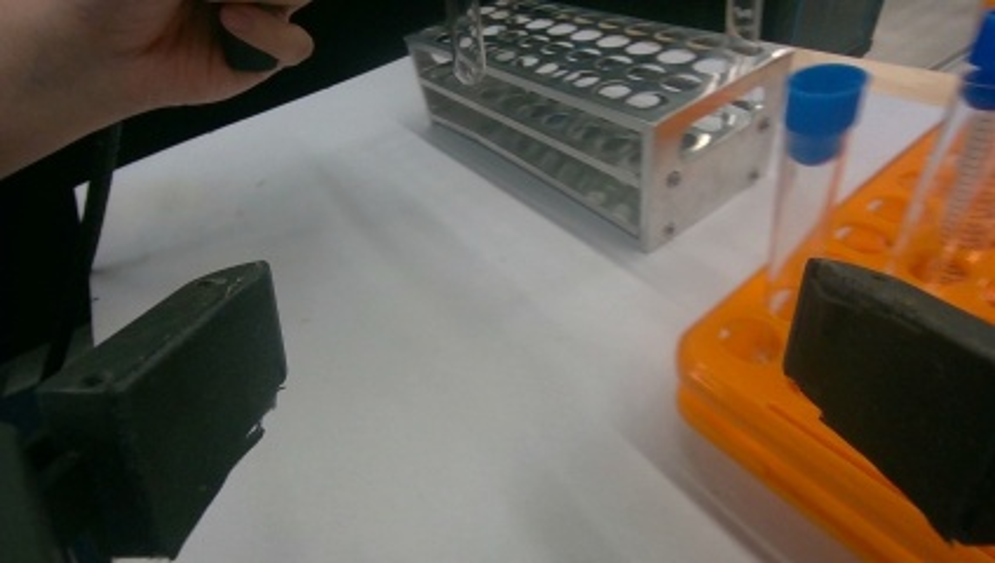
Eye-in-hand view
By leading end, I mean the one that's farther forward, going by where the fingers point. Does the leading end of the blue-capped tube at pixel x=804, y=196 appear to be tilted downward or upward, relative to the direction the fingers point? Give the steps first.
Ends: lower x=776, y=314; upper x=834, y=64
Axis, upper to lower (right, down, forward): (0.27, 0.62, 0.74)
Fingers: (-0.01, -0.31, 0.95)
Result: Down

